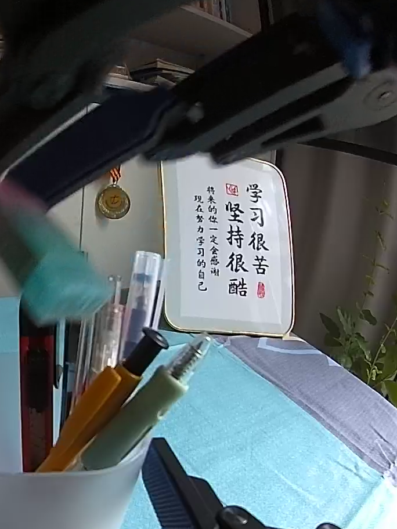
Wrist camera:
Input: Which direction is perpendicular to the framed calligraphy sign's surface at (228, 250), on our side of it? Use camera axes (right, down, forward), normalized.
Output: x=0.41, y=-0.16, z=-0.90
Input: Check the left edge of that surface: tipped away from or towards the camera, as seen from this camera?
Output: towards
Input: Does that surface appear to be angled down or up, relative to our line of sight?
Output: up
